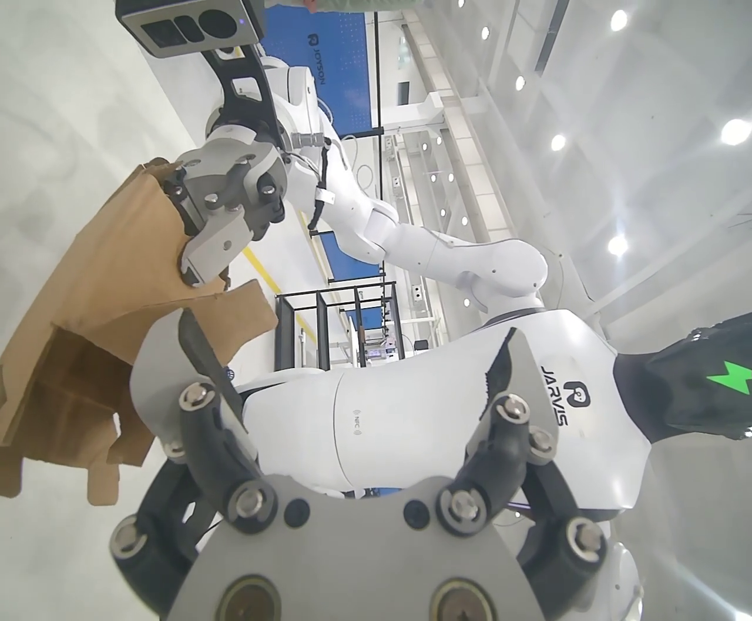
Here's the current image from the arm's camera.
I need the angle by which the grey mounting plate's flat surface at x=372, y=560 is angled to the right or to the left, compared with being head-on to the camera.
0°

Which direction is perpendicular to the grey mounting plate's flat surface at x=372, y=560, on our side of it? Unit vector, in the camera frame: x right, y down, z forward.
x=0.00, y=-0.78, z=-0.63

